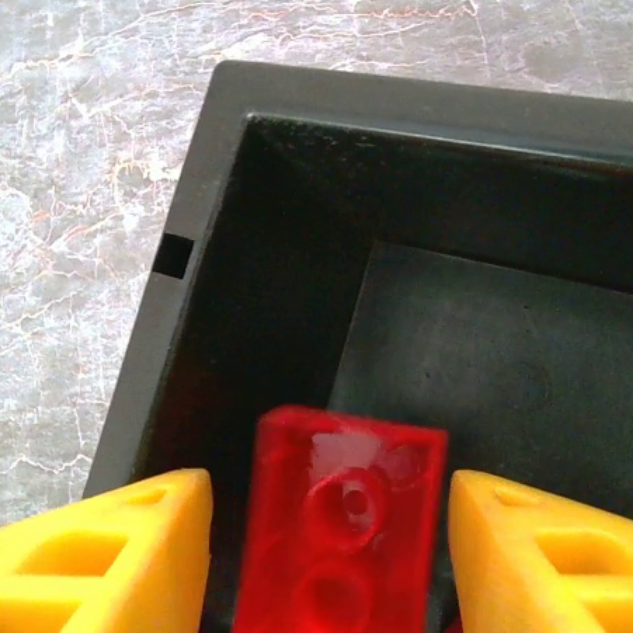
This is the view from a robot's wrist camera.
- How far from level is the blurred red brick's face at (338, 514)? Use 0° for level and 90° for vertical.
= 17 degrees
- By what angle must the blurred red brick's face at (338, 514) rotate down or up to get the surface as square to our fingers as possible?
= Turn it 33 degrees down
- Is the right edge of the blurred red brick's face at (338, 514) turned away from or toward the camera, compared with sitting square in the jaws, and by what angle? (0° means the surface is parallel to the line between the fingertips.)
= 4 degrees toward the camera
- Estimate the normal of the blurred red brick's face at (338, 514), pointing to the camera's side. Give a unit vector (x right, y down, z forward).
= (-0.10, -0.07, -0.99)
